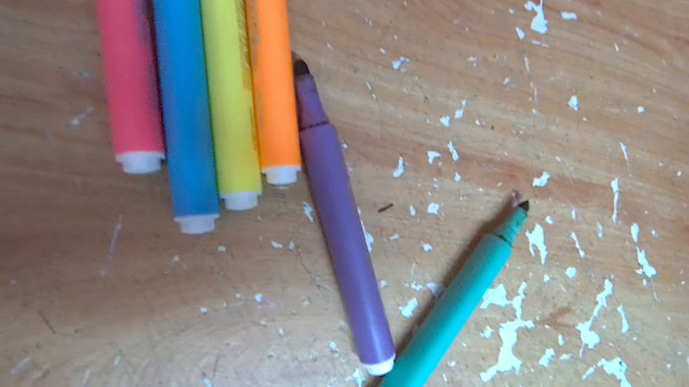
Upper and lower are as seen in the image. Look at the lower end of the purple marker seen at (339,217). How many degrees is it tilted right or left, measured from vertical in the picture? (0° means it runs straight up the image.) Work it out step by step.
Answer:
Ends: lower (382,374); upper (296,58)
Result: right by 15°
